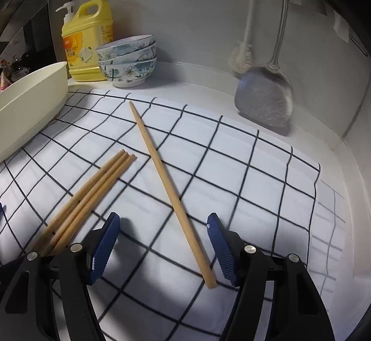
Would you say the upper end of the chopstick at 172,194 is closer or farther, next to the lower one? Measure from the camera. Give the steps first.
Ends: upper 130,101; lower 213,287
Axis, lower to upper (right, down, forward): (-0.41, -0.75, 0.52)
Result: Farther.

